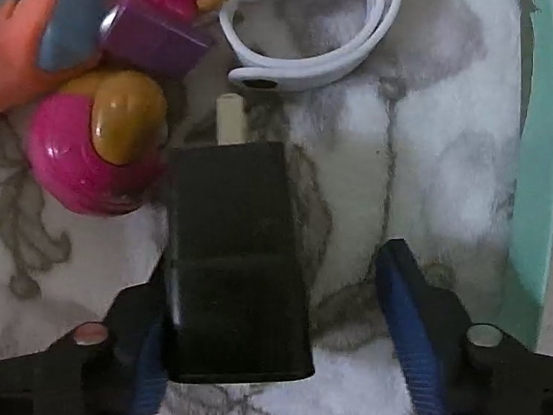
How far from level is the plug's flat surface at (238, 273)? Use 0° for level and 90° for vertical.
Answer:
10 deg
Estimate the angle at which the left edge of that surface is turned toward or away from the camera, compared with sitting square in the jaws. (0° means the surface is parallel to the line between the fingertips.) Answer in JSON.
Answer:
{"direction": "none", "degrees": 0}
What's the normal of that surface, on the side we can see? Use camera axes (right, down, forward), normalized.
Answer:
(-0.01, -0.22, -0.98)
